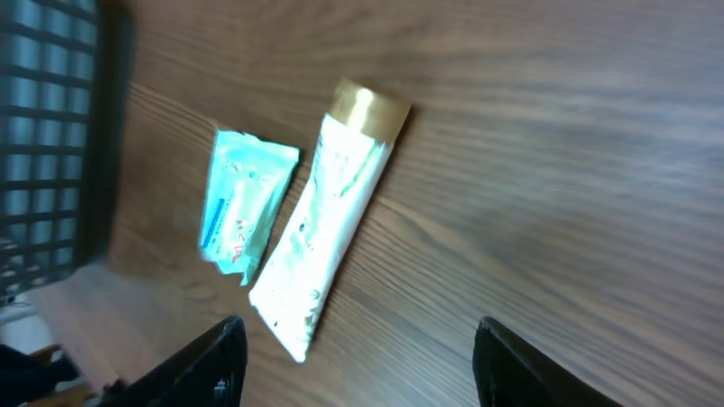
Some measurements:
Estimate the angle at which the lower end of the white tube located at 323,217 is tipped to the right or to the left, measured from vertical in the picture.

24° left

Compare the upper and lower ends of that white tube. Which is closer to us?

upper

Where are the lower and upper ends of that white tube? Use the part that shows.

265,350 and 379,90

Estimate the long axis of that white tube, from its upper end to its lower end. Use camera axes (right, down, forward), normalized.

[-0.40, 0.82, 0.42]

